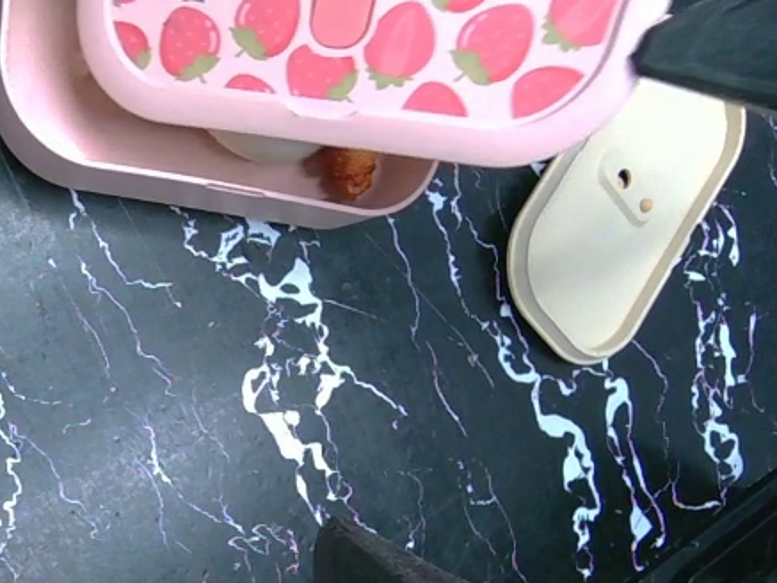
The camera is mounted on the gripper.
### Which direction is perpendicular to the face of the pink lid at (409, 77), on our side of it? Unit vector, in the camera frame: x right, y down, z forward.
[0.12, 0.24, -0.96]

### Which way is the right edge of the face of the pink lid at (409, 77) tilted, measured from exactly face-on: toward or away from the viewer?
away from the viewer

